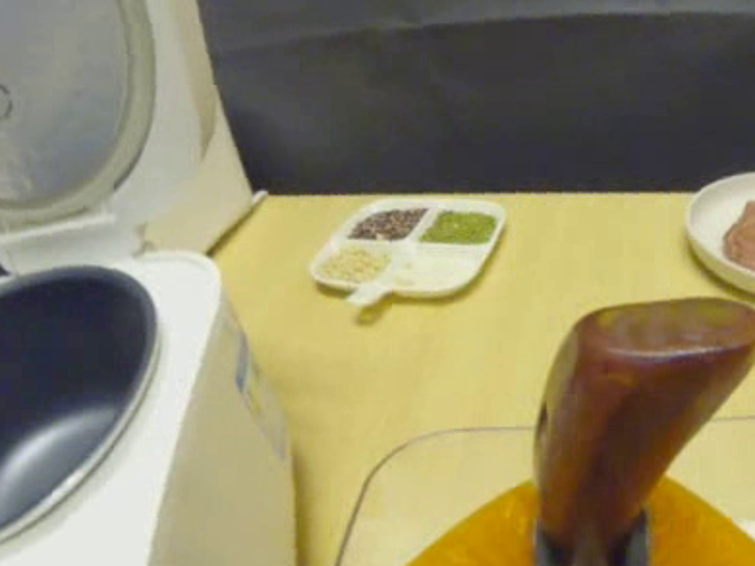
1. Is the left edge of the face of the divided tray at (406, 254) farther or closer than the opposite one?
Farther.
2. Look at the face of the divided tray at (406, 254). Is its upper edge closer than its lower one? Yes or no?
No.
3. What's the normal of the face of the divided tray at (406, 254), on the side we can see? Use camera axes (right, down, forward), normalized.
(-0.20, -0.82, -0.54)
